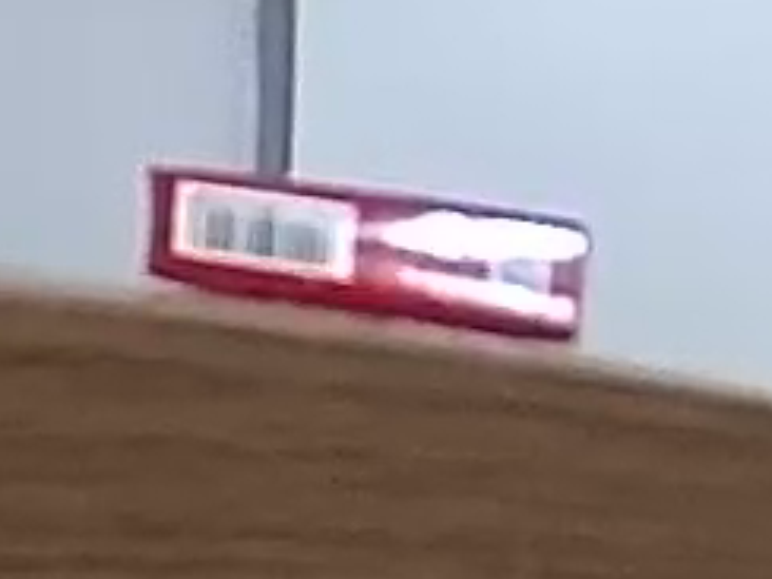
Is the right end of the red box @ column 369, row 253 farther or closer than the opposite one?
closer
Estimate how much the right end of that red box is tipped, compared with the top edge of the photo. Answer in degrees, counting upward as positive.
-8
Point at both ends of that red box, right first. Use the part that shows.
column 588, row 286 and column 147, row 226
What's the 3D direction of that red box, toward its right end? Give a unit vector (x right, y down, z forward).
[0.98, 0.10, -0.15]
